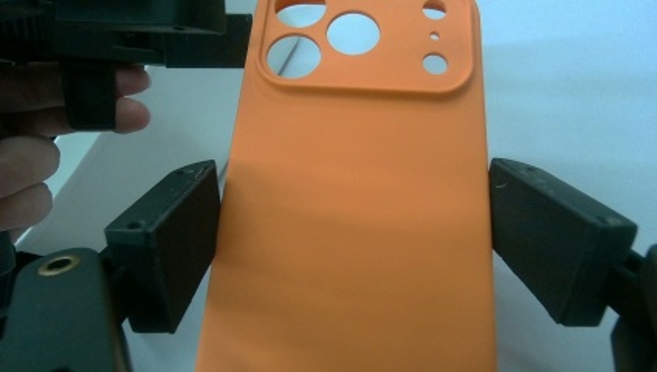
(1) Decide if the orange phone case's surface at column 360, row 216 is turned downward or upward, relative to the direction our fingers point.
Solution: upward
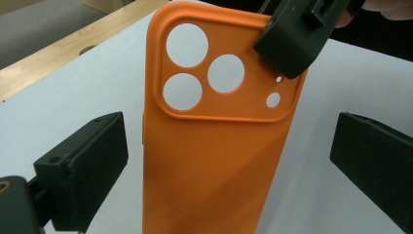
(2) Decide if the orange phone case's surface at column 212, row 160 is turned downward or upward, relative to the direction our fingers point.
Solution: downward
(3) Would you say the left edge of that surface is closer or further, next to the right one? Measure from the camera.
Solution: closer
